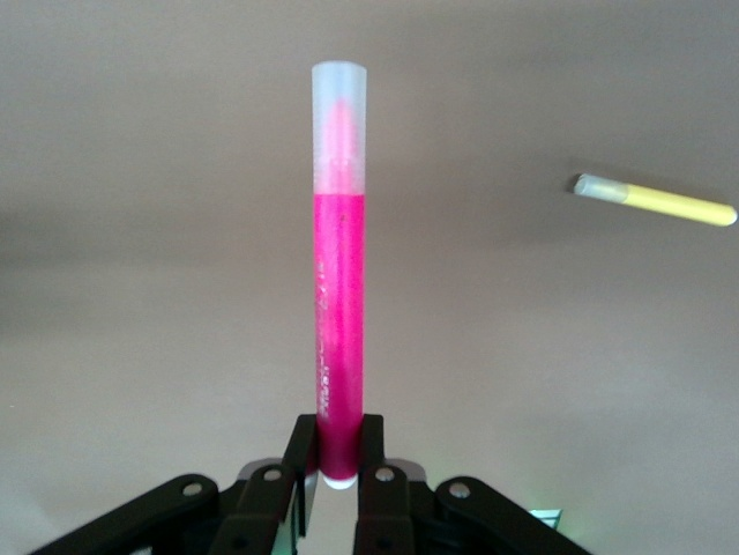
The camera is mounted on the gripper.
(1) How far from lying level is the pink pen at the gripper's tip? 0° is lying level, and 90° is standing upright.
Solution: 21 degrees
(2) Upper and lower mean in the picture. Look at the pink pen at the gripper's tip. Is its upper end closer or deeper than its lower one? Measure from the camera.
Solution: closer
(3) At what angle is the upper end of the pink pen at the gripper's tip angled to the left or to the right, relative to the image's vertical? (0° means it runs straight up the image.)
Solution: 0 degrees
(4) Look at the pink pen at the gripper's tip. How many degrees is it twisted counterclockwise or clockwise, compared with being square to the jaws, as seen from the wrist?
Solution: CW by 1 degree
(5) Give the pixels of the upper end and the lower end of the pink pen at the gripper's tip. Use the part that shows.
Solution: (337,61) and (339,488)
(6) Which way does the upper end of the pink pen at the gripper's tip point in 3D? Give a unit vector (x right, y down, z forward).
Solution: (0.01, -0.97, -0.23)
